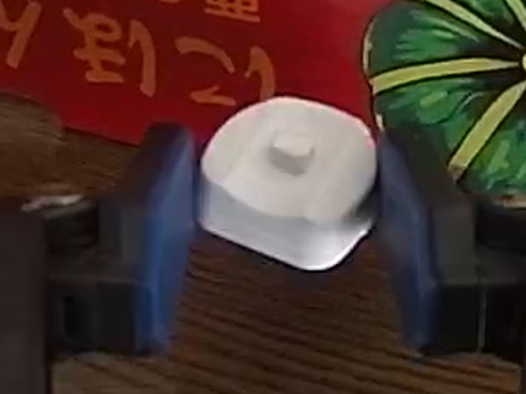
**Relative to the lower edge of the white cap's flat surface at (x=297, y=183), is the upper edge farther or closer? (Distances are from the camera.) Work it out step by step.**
Normal (right, down, forward): (-0.04, -0.70, -0.71)
Result: farther

